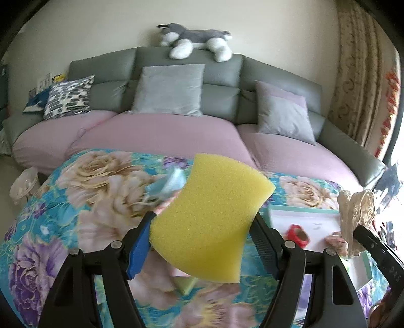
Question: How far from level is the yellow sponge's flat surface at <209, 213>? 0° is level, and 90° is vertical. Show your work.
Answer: Normal (right, down, forward): (0.01, -0.58, -0.81)
Up: (0.13, -0.82, -0.55)
Result: 22 deg

